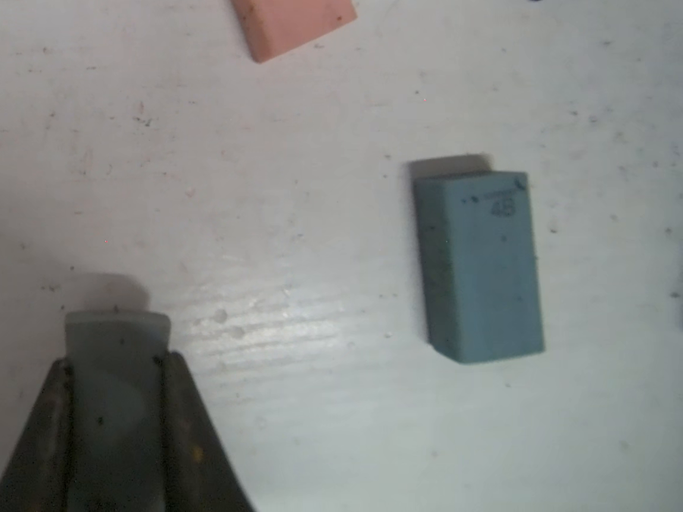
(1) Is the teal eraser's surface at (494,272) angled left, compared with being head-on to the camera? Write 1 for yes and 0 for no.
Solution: 0
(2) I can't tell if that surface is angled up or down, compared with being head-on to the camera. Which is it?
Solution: down
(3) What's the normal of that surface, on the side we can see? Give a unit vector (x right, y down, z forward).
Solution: [0.54, 0.19, -0.82]
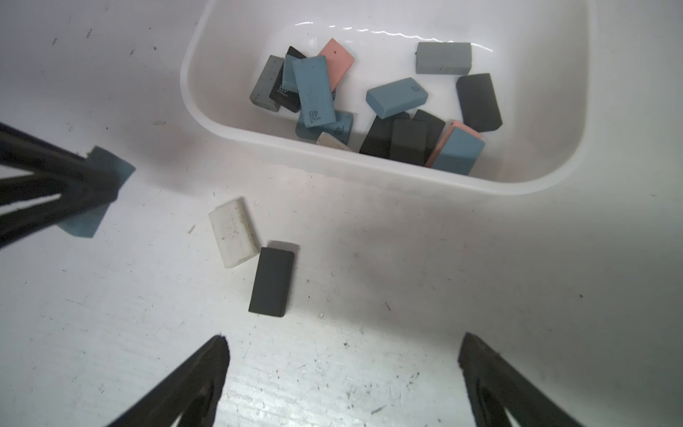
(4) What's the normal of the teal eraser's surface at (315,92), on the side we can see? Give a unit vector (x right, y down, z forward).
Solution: [0.00, 0.28, -0.96]
